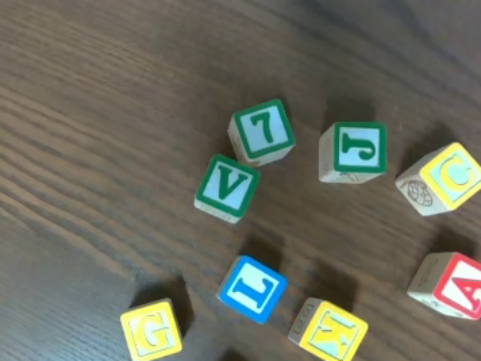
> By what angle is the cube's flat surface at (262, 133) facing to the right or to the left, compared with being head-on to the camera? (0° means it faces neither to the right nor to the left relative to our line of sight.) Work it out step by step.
Normal (right, down, forward): (0.11, -0.19, -0.98)
Result: 9° right
